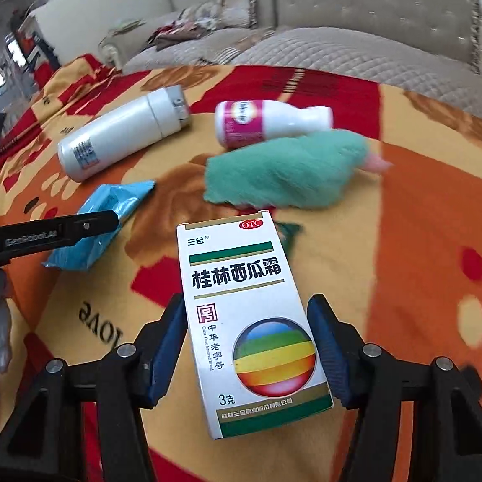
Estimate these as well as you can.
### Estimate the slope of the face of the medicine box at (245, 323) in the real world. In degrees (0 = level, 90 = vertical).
10 deg.

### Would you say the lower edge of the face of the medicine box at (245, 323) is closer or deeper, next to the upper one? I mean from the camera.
Closer.

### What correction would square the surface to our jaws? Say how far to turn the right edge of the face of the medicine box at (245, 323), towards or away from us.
Turn it away from us by 1 deg.

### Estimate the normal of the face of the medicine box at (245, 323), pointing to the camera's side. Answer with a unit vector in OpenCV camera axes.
(-0.02, -0.61, -0.79)

